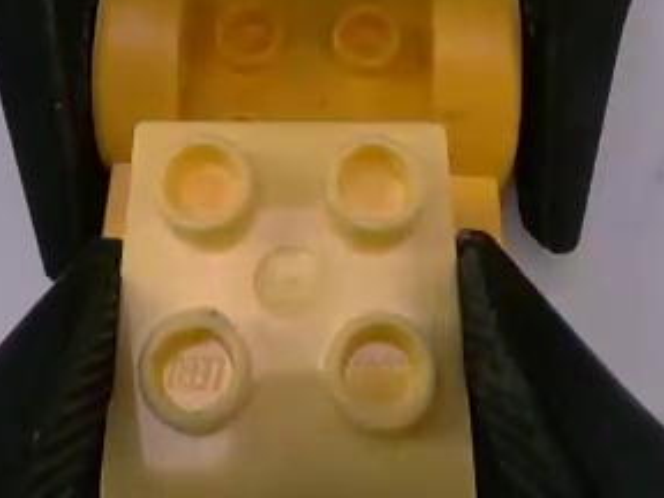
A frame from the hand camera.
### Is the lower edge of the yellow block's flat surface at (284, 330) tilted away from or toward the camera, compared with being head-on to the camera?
Toward

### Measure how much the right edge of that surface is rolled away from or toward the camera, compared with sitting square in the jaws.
Away by 1°

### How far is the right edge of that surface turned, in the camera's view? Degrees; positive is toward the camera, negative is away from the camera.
0

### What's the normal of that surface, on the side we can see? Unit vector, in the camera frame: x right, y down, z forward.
[0.04, -0.25, -0.97]

